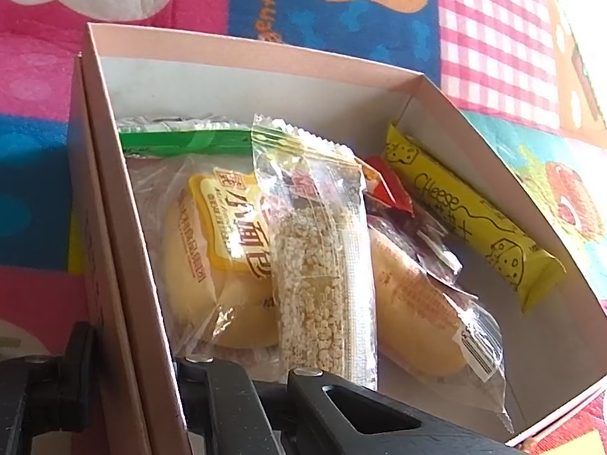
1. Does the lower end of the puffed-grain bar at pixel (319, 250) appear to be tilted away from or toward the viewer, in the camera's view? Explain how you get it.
Ends: lower (336, 394); upper (290, 108)
Axis, upper to lower (right, down, forward): (0.16, 0.91, -0.38)
Result: toward
